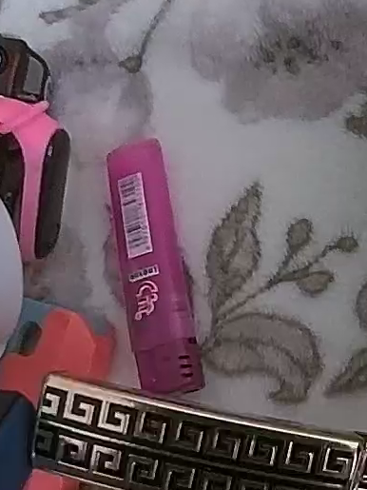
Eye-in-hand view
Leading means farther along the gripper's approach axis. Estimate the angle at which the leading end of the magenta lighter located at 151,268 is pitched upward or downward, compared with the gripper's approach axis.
55° up.

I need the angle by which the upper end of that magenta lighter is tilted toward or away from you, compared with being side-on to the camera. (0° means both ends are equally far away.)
19° away.

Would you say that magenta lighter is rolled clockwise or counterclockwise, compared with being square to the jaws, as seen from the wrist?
CCW.

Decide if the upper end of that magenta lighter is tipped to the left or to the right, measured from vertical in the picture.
Left.

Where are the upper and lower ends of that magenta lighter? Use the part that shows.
129,142 and 175,394

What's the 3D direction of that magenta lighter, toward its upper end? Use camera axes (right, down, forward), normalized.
x=-0.18, y=-0.92, z=0.33

